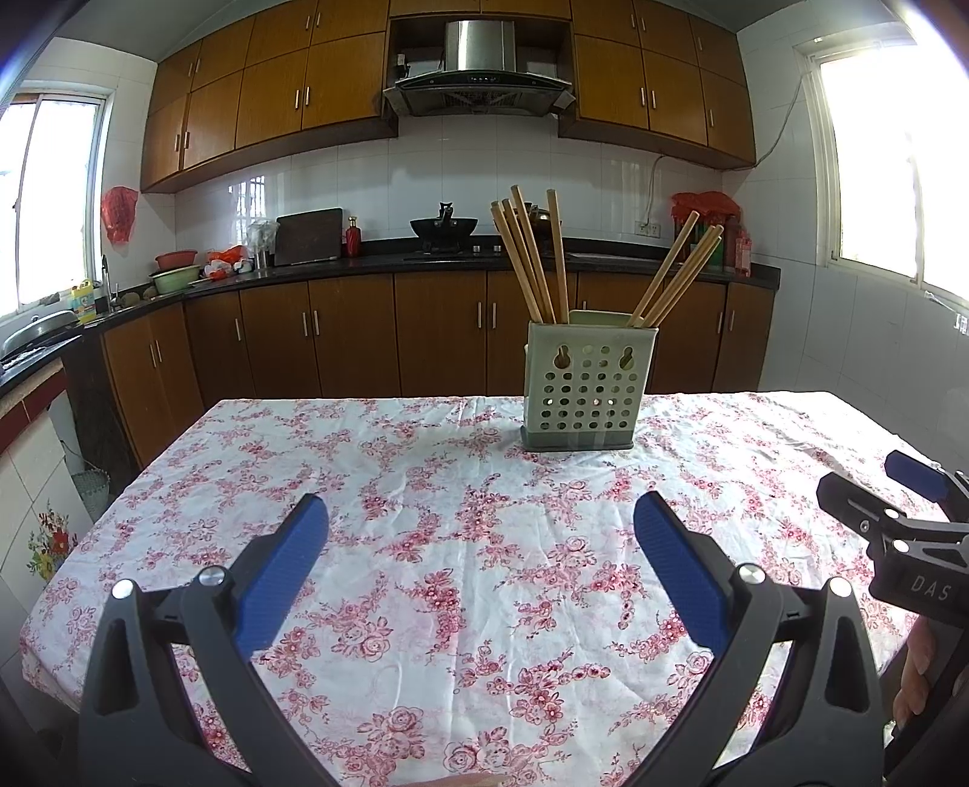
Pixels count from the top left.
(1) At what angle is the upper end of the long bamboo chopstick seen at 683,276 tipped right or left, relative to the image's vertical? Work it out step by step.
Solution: Ends: upper 718,224; lower 646,327
Result: 35 degrees right
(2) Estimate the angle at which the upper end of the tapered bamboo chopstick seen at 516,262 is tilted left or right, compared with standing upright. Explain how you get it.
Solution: Ends: upper 492,202; lower 538,323
Axis, lower to upper (right, down, forward): (-0.36, -0.68, -0.64)
Up: (0.01, -0.92, -0.39)
Result: 21 degrees left
